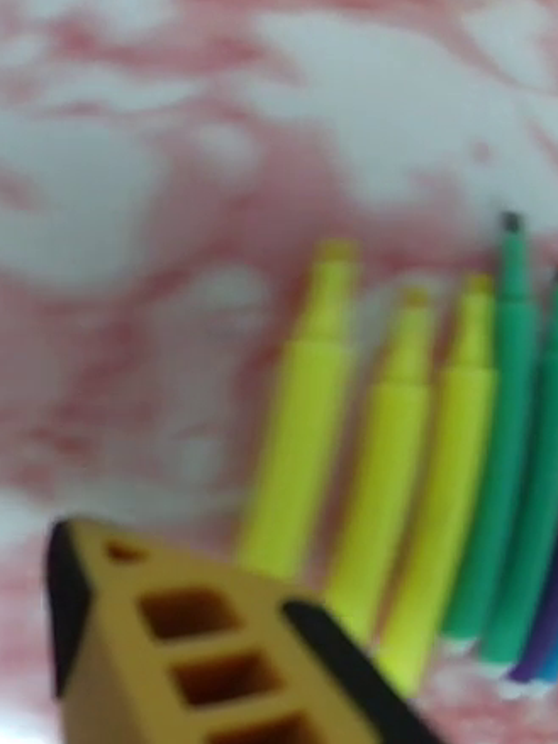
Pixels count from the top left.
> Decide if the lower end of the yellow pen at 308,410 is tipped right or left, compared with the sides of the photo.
left
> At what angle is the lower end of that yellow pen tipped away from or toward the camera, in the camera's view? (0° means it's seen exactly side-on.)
3° toward the camera
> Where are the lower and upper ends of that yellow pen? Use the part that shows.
263,575 and 336,240
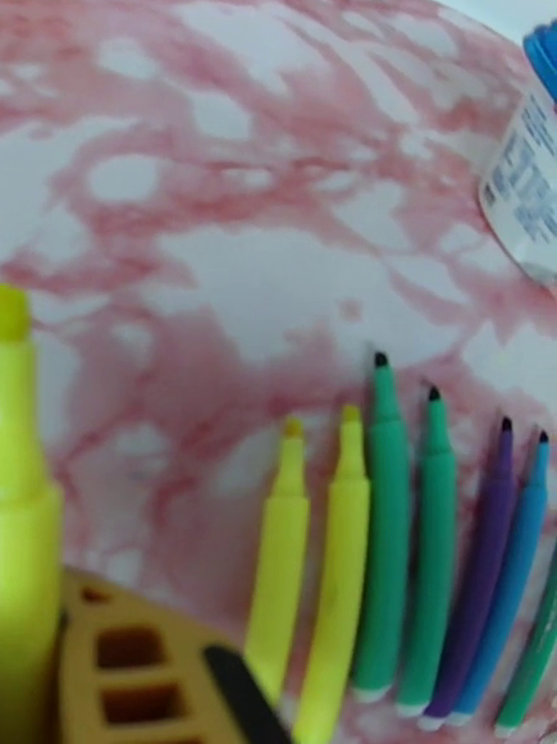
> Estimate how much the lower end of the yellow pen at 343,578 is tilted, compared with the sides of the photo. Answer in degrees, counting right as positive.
-7
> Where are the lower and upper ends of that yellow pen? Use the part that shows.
310,743 and 350,406
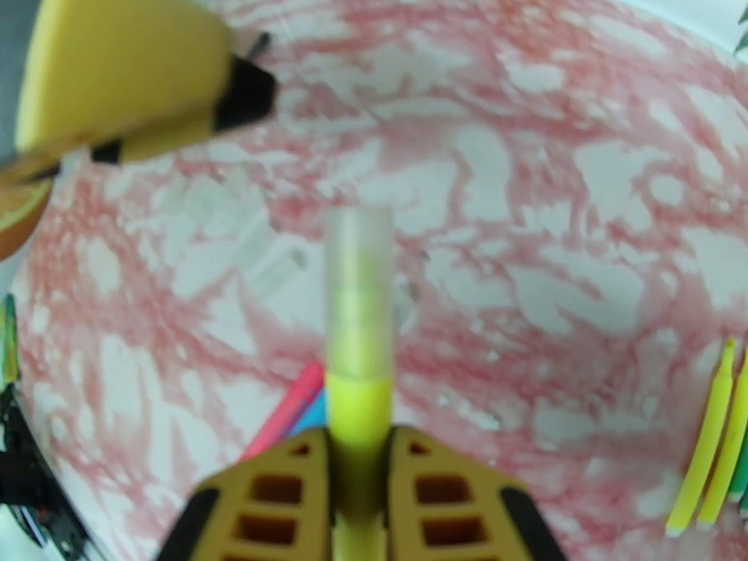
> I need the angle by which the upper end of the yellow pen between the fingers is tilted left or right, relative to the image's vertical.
1° left
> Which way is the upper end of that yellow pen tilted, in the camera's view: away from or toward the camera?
toward the camera
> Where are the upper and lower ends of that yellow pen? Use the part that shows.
358,208 and 362,560
